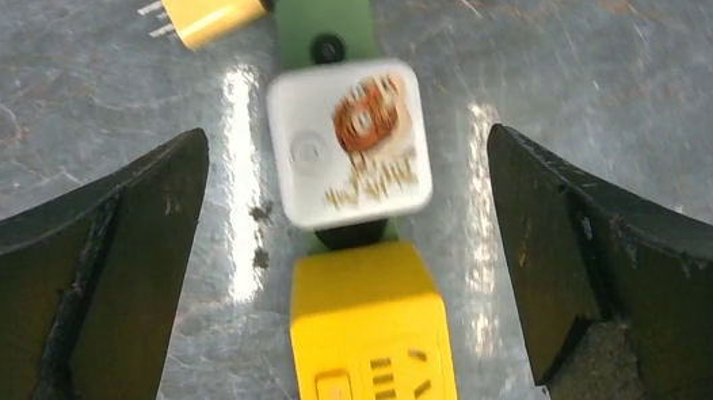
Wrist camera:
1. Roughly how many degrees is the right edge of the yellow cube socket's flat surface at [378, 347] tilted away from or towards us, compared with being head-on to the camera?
Away from us by 8 degrees.
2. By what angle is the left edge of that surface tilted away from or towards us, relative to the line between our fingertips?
Towards us by 5 degrees.
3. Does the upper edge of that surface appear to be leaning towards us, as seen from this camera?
Yep.
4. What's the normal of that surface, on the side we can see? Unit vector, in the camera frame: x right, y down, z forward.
x=0.09, y=0.26, z=-0.96
